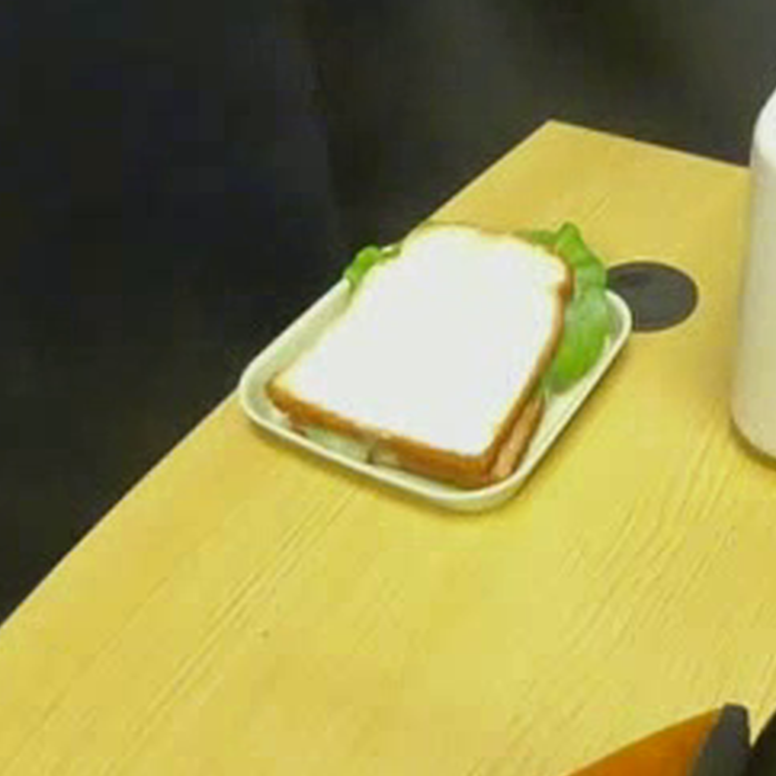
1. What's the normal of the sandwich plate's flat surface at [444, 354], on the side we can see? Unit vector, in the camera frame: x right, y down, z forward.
[-0.18, -0.62, -0.77]
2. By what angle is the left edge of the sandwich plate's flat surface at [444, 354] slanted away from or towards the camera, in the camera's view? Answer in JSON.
{"direction": "away", "degrees": 10}
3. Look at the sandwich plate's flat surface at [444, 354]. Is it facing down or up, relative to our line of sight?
up
